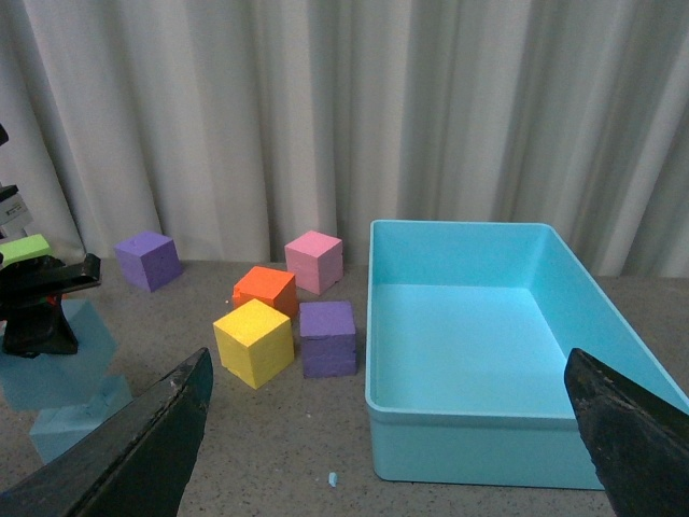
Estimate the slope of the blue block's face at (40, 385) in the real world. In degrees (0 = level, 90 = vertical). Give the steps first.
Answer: Normal (right, down, forward): (0.13, 0.49, -0.86)
Up: (-0.01, -0.87, -0.49)
Result: 90°
